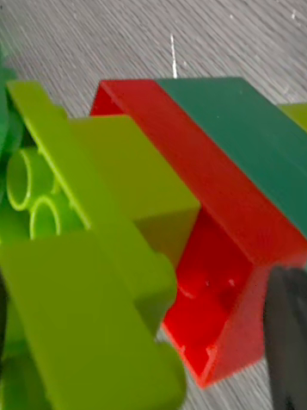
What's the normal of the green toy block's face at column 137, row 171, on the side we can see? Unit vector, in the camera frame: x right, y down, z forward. [0.29, -0.76, -0.57]
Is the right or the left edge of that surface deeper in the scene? Right
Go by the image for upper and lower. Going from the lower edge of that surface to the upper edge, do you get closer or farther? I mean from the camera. Farther
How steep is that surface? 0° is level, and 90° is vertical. 89°
